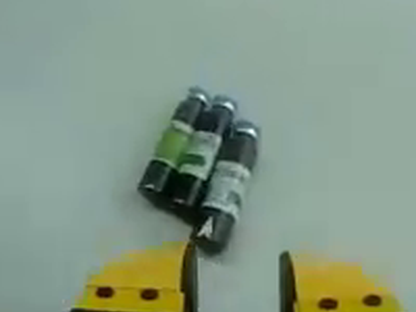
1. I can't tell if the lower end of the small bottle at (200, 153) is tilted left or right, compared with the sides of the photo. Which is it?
Left
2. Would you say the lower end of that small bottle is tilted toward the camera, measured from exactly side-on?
Yes
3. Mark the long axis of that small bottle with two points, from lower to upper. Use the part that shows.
(175, 210) and (226, 96)
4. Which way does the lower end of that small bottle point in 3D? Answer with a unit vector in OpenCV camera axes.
[-0.37, 0.85, -0.38]
